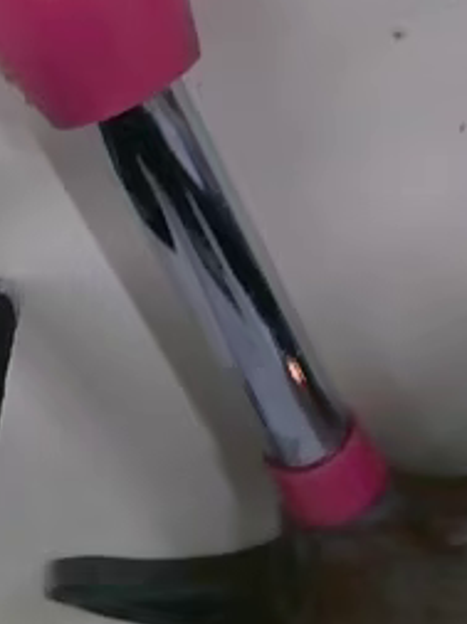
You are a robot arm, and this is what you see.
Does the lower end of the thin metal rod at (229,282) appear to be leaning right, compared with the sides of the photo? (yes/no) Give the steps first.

Ends: lower (324,460); upper (135,107)
Result: yes

